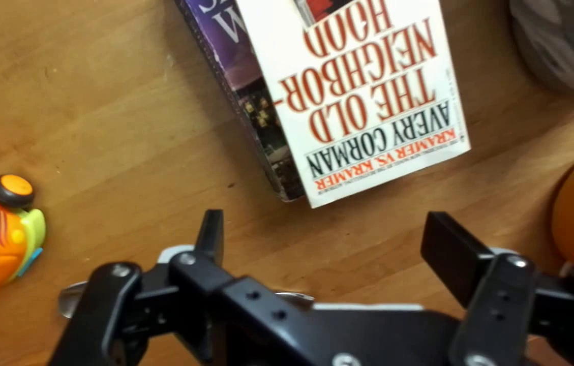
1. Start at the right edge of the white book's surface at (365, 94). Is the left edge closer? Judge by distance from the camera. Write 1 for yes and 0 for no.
1
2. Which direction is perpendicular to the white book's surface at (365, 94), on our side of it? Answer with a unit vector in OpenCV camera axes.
x=0.12, y=0.30, z=-0.94
